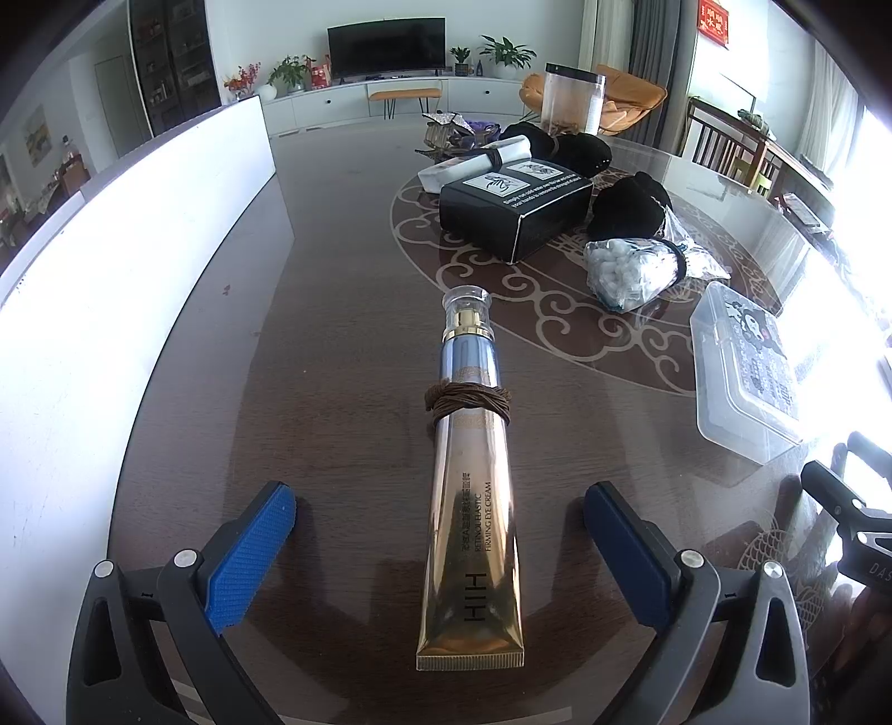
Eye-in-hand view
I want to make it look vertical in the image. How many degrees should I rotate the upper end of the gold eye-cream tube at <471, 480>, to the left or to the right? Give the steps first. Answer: Ends: upper <463, 286>; lower <472, 672>
Result: Turn it 1 degree right.
